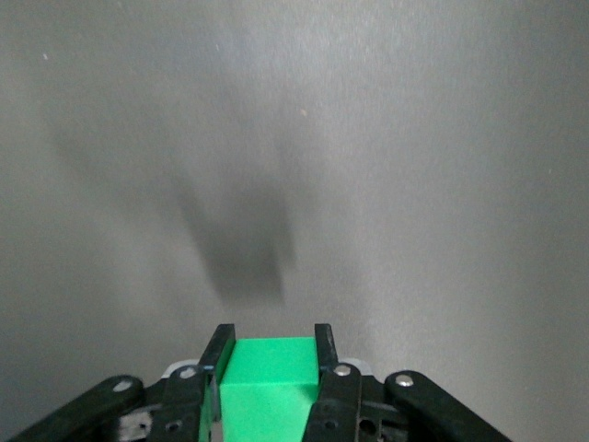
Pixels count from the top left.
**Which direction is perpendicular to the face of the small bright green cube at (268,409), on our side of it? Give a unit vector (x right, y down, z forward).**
(-0.02, 0.16, -0.99)

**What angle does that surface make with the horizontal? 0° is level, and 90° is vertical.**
2 degrees

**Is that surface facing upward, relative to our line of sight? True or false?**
false

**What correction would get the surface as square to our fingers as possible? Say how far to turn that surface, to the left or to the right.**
turn it right by 1 degree

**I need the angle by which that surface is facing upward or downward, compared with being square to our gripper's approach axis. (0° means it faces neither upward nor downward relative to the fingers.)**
down by 5 degrees

